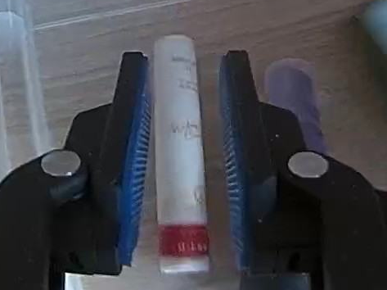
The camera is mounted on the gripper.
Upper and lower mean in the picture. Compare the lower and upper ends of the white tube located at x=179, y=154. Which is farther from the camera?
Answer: Upper.
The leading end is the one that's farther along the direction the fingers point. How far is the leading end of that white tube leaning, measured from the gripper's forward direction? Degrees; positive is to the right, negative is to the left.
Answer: -5
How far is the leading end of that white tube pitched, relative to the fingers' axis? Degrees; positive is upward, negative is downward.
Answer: 34
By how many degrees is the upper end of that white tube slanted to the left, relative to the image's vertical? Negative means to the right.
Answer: 4
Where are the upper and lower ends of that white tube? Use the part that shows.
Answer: x=171, y=35 and x=188, y=272
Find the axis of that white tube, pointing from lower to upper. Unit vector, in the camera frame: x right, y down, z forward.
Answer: (-0.08, -0.95, 0.31)
